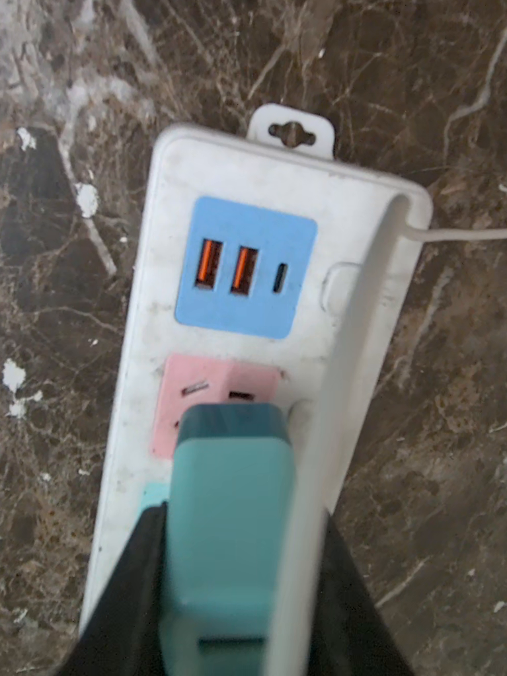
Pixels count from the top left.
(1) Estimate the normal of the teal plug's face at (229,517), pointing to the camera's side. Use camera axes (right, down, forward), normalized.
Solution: (0.04, -0.78, -0.63)
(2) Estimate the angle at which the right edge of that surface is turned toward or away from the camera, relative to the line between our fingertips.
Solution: Away by 1°.
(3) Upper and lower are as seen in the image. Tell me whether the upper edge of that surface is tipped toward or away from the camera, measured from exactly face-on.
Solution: Away.
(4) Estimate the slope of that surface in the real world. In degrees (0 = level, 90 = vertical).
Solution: 77°.
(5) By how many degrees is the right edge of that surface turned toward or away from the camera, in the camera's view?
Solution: 0°.
